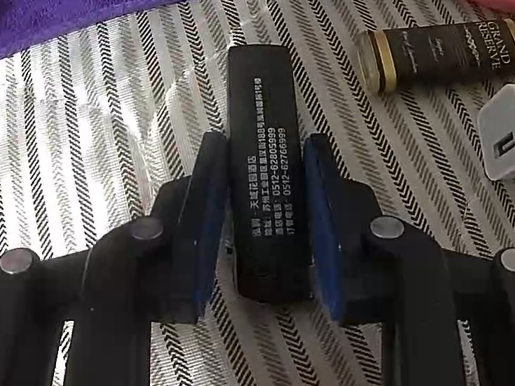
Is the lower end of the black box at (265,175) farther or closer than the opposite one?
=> Closer.
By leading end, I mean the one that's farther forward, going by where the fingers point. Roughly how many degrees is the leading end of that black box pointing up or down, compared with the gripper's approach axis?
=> Up by 41°.
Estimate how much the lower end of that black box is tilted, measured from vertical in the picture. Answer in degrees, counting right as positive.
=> 4
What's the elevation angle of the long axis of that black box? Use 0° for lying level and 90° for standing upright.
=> 1°.
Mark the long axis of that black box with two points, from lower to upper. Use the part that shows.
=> (275,306) and (255,44)
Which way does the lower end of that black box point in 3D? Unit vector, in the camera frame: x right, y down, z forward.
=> (0.07, 0.97, -0.22)
